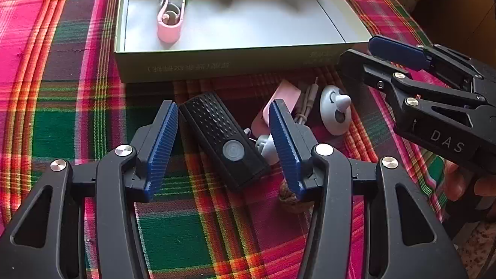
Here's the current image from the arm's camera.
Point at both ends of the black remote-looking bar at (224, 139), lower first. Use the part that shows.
(253, 183) and (196, 94)
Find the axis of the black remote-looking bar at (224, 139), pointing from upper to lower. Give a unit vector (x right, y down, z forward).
[0.56, 0.82, -0.11]
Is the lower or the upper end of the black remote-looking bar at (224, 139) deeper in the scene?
The upper end.
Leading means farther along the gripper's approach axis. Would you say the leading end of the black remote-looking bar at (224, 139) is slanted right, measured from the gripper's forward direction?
Nope.
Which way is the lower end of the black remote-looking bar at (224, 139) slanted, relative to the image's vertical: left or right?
Right.
